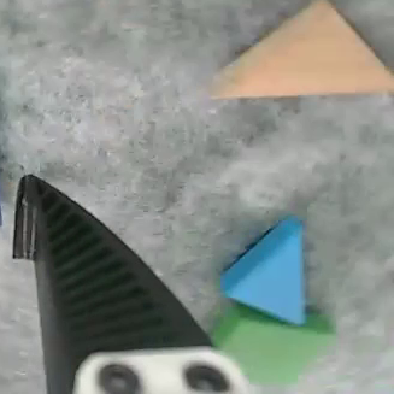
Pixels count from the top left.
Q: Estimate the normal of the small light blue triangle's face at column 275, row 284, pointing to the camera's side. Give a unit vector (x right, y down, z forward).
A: (0.22, 0.63, -0.75)
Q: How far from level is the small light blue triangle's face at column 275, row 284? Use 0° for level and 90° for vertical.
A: 4 deg.
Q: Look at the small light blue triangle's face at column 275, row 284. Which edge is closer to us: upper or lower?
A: Upper.
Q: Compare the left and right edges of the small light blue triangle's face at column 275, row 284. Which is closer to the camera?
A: Left.
